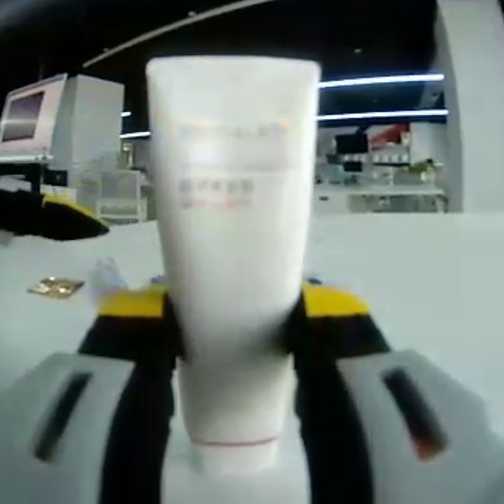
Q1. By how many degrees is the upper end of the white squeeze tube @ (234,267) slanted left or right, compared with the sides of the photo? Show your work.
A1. Ends: upper (232,55); lower (236,472)
Result: left by 1°

